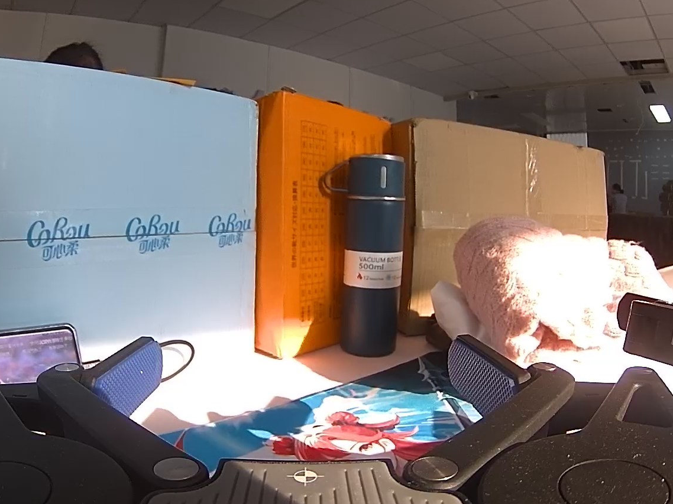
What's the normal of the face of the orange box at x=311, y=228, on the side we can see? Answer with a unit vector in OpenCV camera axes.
[0.74, 0.06, -0.67]
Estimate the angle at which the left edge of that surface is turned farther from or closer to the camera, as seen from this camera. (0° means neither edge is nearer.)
closer by 44°
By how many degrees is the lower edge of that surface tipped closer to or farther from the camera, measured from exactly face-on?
farther by 2°
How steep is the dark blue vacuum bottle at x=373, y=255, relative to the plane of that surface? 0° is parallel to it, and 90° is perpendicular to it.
3°
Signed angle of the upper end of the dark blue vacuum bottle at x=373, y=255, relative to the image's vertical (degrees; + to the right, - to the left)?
4
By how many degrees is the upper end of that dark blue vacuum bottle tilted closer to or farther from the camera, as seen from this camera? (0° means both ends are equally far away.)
closer by 7°
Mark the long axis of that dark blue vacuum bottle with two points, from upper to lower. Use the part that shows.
x=378, y=153 and x=366, y=356
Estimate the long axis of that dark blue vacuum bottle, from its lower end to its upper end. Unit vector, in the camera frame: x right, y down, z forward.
[0.05, -0.99, -0.11]
